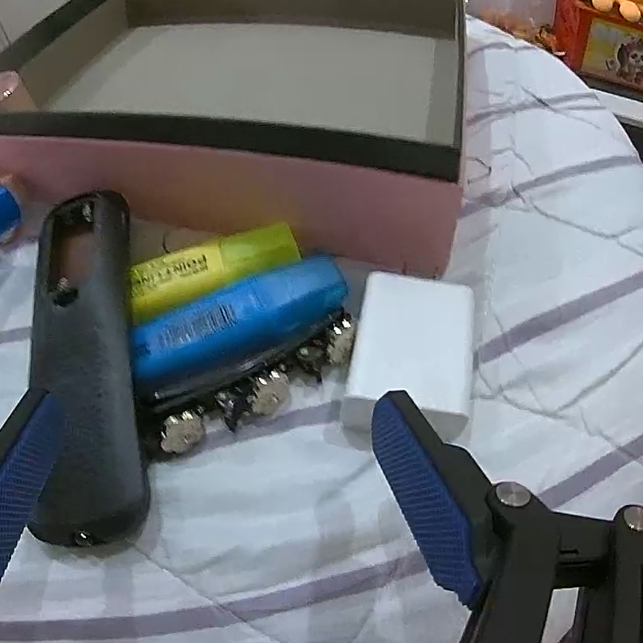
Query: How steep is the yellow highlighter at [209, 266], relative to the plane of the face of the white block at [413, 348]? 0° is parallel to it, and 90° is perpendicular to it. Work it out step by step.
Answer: Ends: right [294, 236]; left [124, 296]
Axis, left to right (right, down, forward): x=0.94, y=-0.34, z=0.10
Other normal: x=0.01, y=-0.56, z=-0.83
Result: 6 degrees
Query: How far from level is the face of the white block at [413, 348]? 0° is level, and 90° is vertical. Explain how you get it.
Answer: Normal (right, down, forward): x=0.01, y=-0.56, z=-0.83
Up: x=0.00, y=-0.54, z=-0.84
Result: 1 degree
